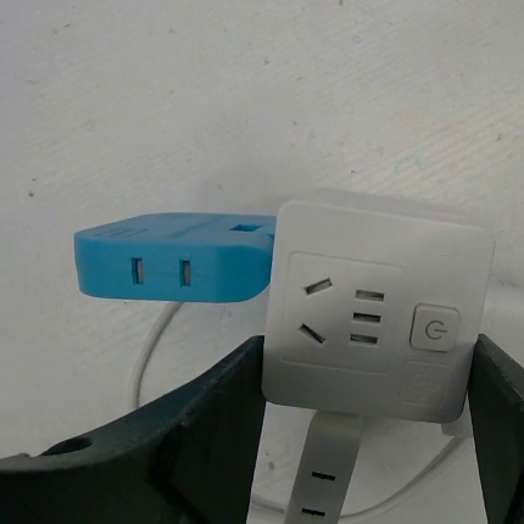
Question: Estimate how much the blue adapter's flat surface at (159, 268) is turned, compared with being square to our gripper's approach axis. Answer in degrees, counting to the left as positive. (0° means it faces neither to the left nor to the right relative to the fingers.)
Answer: 1

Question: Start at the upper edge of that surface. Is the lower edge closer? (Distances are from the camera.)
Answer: No.

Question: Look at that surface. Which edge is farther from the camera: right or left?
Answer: The left edge.

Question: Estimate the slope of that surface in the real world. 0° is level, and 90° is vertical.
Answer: 14°.

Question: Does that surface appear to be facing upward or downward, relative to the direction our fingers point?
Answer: Upward.

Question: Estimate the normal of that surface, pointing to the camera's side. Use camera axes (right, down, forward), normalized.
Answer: x=-0.27, y=0.20, z=-0.94

